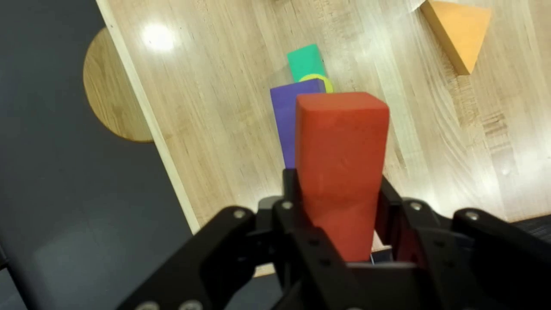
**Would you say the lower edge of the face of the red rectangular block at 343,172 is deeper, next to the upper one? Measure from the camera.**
yes

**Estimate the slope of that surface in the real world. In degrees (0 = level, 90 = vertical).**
17 degrees

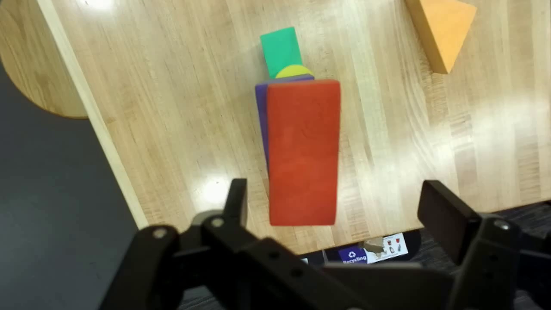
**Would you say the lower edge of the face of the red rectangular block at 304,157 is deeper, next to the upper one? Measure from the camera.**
yes

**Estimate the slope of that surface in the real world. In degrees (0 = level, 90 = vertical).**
1 degree

